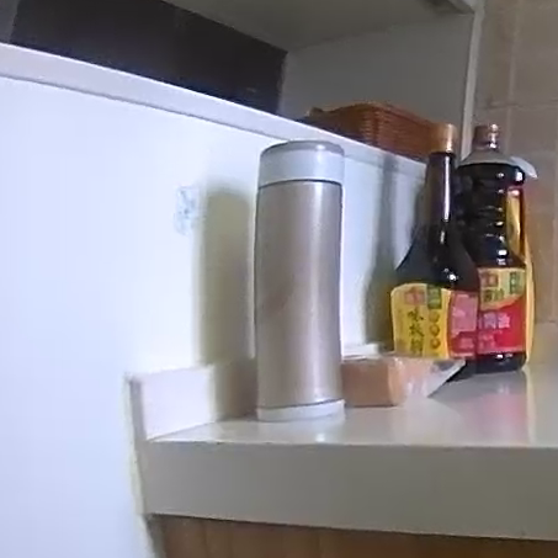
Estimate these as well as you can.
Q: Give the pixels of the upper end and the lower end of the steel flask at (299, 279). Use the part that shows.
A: (308, 141) and (301, 417)
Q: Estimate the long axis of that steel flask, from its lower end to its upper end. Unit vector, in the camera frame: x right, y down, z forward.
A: x=-0.01, y=-1.00, z=0.06
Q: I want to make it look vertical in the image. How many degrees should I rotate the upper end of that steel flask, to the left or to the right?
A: turn it 1 deg left
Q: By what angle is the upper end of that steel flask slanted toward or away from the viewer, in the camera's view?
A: 4 deg away
